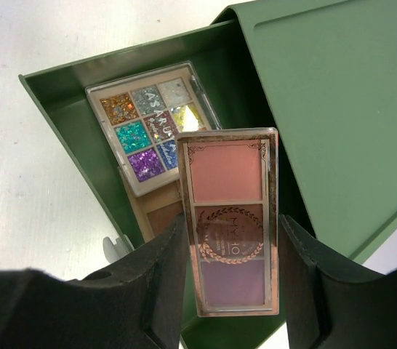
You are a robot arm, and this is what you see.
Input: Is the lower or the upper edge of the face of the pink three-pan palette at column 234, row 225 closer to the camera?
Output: the upper edge
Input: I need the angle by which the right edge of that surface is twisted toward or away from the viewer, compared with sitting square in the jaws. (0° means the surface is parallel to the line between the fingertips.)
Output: 1 degree toward the viewer
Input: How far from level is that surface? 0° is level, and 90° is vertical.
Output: 34 degrees
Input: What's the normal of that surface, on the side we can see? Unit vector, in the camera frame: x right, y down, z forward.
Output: (-0.14, 0.26, -0.95)
